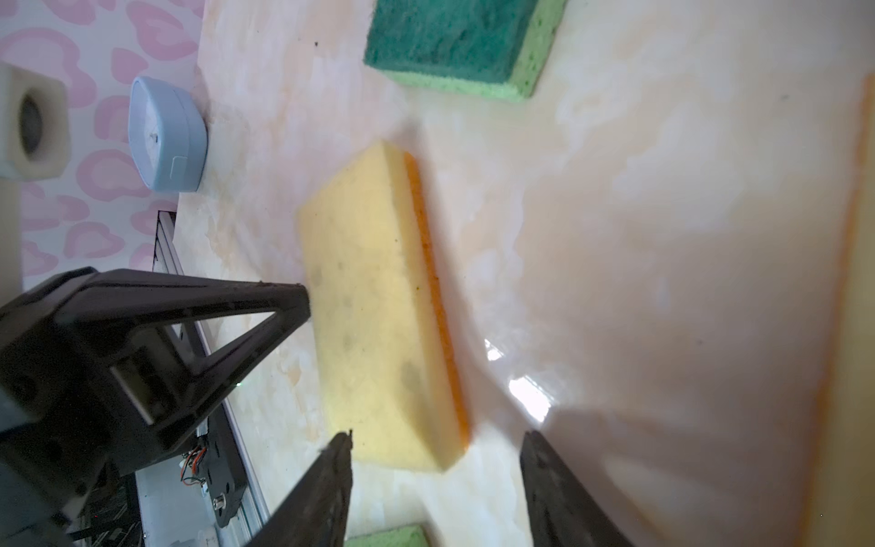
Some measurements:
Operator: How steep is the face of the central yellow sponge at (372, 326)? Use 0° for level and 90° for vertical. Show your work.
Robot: Normal (right, down, forward): x=-0.60, y=0.00, z=-0.80
Up: x=-0.62, y=0.01, z=-0.78
Result: 2°
